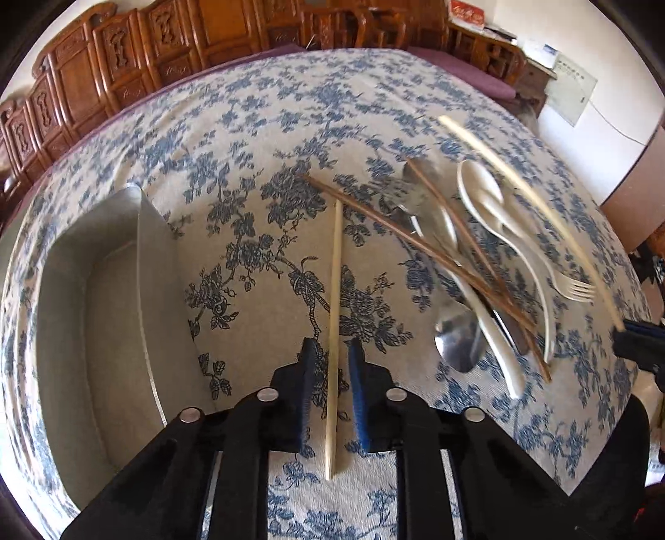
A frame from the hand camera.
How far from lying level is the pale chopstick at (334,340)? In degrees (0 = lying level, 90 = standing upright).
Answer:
1°
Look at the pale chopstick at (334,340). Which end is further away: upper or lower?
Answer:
the upper end
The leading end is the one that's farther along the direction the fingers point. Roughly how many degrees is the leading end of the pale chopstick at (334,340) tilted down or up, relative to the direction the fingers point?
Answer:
up by 49°
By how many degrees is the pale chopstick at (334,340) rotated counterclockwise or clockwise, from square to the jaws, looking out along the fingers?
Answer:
clockwise by 3°
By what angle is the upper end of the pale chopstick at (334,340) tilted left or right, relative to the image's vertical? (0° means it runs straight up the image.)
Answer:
right by 2°
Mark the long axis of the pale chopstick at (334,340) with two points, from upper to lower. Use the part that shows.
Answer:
(338,199) and (329,480)
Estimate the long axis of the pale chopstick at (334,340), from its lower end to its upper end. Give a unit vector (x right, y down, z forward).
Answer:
[0.03, -0.88, 0.47]
